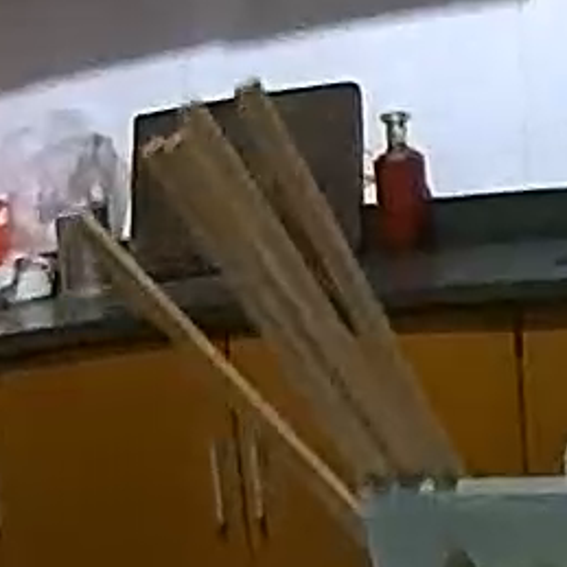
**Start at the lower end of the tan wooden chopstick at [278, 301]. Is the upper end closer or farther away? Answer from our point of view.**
closer

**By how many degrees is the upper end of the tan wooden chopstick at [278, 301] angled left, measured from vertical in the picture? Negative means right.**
29

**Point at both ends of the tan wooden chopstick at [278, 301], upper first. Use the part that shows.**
[176, 116] and [383, 486]

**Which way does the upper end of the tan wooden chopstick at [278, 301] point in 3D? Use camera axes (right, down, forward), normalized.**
x=-0.48, y=-0.85, z=-0.19

